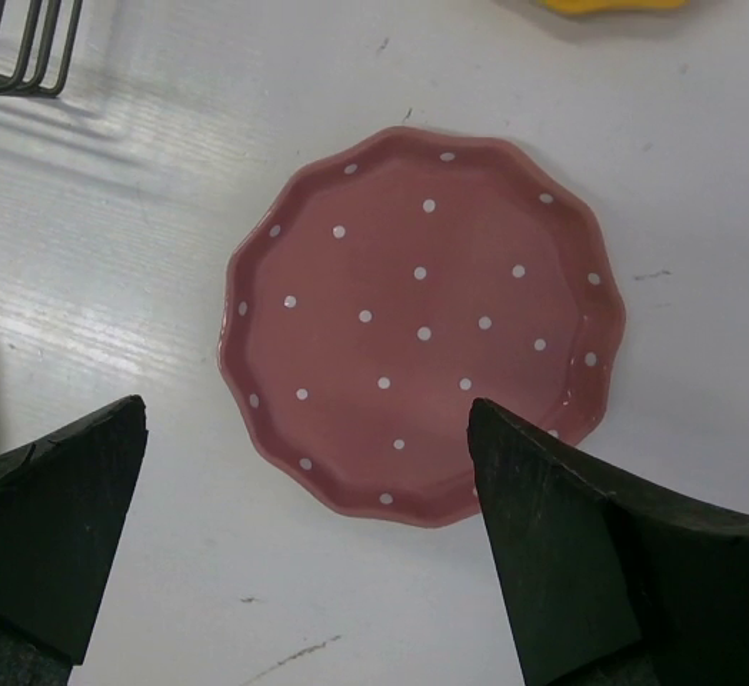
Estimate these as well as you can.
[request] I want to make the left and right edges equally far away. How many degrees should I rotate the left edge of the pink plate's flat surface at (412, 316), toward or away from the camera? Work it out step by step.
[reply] Normal (right, down, forward): x=0.07, y=0.17, z=-0.98
Result: Turn it 8° away from the camera.
